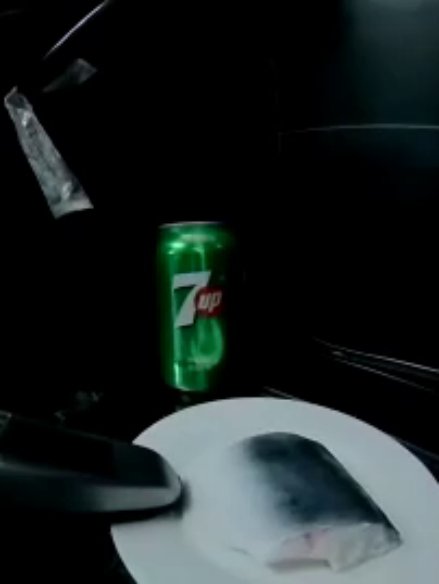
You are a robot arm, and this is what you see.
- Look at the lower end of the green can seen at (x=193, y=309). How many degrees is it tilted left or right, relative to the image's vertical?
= 1° right.
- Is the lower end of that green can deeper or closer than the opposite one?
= Deeper.
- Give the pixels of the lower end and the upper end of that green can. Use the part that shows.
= (x=193, y=391) and (x=189, y=223)
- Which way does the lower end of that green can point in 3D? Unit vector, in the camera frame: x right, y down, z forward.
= [0.00, 0.99, 0.15]
